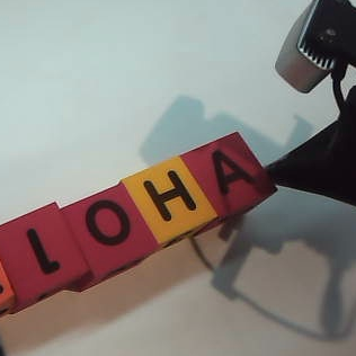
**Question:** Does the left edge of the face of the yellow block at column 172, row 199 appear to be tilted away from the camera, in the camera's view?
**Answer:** No

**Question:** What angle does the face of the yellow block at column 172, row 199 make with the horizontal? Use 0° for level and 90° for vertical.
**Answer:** 1°

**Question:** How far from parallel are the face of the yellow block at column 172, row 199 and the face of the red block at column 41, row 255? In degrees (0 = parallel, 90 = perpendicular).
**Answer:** 2°

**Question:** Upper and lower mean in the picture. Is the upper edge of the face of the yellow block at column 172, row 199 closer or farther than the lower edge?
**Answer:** Farther

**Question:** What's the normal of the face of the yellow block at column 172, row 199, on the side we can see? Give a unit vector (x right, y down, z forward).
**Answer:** x=0.36, y=-0.40, z=-0.84

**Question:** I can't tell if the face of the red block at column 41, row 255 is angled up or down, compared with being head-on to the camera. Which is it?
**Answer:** Up

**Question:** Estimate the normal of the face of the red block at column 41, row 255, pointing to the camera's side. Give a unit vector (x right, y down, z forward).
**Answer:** x=0.34, y=-0.39, z=-0.86

